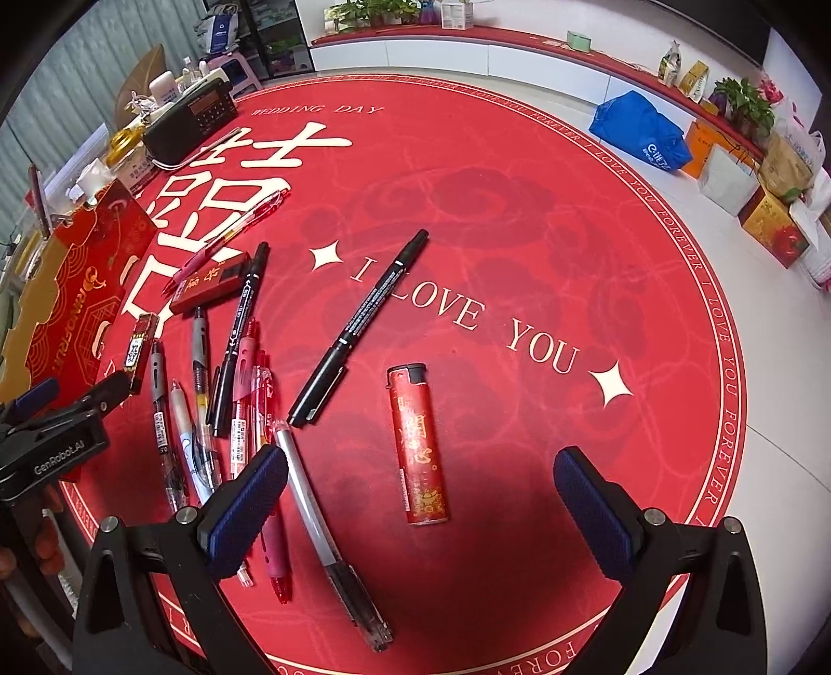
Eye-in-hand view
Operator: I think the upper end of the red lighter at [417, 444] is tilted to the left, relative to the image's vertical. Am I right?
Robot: yes
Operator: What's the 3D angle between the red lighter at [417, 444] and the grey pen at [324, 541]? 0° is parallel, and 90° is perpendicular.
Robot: 18°
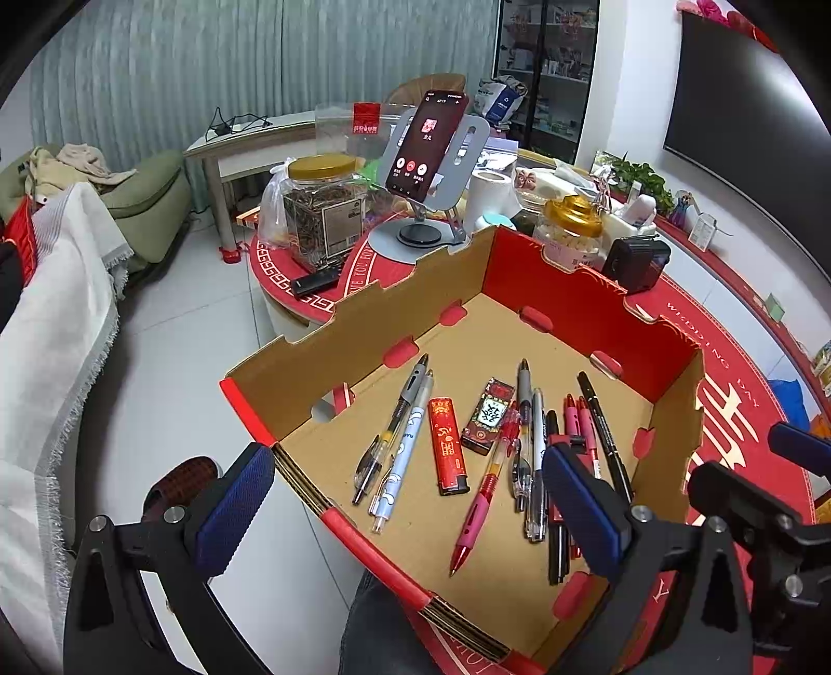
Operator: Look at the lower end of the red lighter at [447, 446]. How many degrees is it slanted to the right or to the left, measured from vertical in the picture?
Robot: 9° right
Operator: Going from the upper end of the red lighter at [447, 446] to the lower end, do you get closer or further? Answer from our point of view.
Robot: closer
